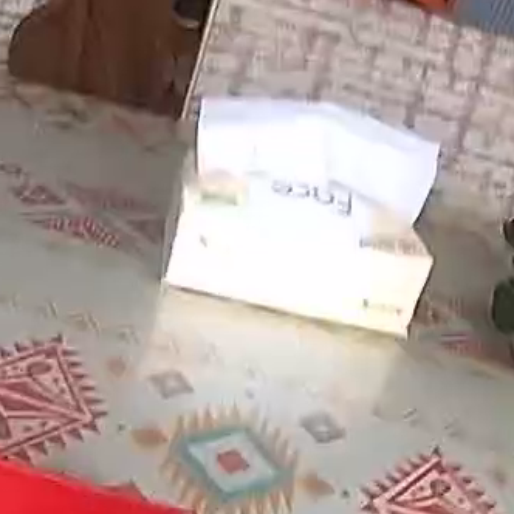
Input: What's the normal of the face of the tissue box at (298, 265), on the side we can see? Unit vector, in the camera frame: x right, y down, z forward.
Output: x=0.07, y=0.39, z=-0.92
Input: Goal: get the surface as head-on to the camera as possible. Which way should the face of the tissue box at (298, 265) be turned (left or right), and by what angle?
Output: turn it left by 7°
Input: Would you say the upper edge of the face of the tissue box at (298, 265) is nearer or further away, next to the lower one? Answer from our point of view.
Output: nearer
